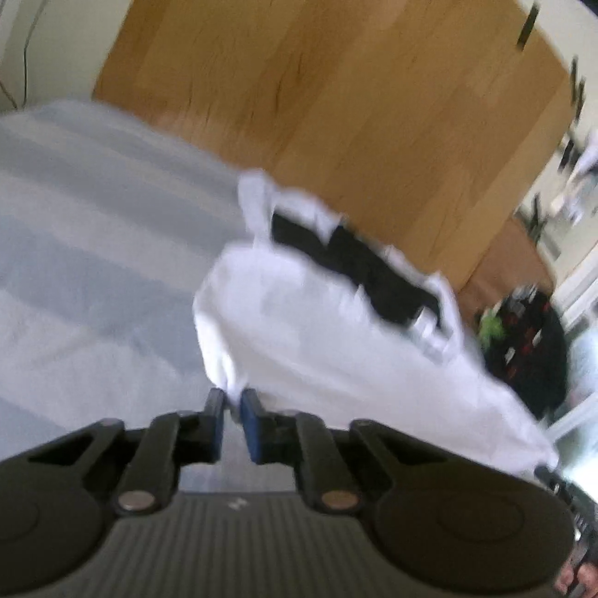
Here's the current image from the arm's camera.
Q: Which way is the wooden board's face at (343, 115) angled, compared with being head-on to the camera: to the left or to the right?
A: Right.
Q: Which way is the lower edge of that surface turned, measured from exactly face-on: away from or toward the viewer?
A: Away.
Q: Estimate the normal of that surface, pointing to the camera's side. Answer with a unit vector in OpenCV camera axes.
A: x=0.10, y=0.64, z=-0.76
